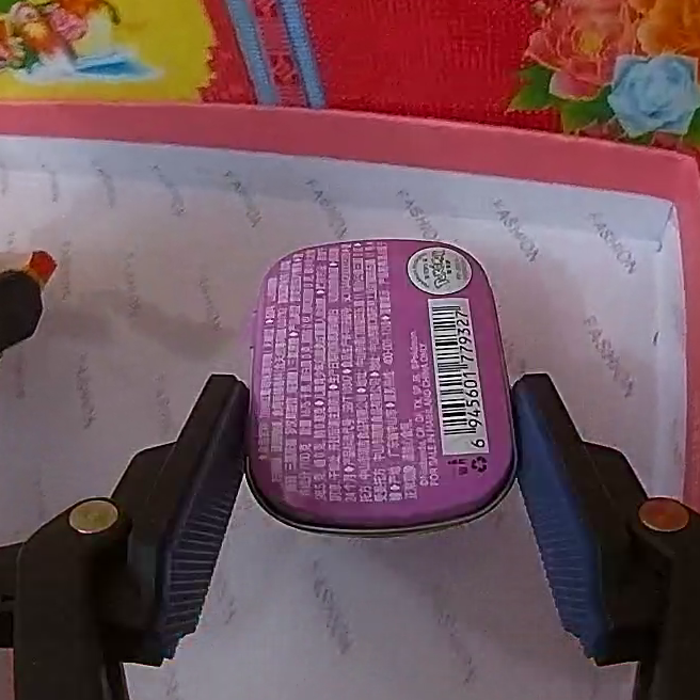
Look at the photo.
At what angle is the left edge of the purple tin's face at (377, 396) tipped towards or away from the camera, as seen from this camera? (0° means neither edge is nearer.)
away from the camera by 3 degrees
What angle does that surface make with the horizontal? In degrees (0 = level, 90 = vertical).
4 degrees
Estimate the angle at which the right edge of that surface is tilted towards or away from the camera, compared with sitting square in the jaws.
towards the camera by 3 degrees
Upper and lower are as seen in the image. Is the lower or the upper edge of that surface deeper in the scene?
the upper edge
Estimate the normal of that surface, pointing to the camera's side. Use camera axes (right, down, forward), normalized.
(-0.09, -0.41, -0.91)
